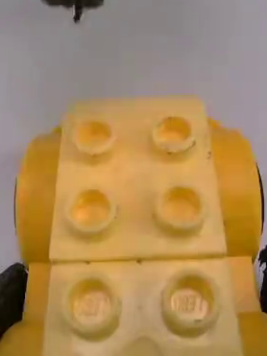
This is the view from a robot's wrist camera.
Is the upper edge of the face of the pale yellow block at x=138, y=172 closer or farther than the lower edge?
farther
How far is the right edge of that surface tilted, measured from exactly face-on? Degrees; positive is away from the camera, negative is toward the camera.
1
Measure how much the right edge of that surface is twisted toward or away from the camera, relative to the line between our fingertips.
away by 2 degrees
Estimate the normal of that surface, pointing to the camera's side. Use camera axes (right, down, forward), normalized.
(0.00, -0.37, -0.93)
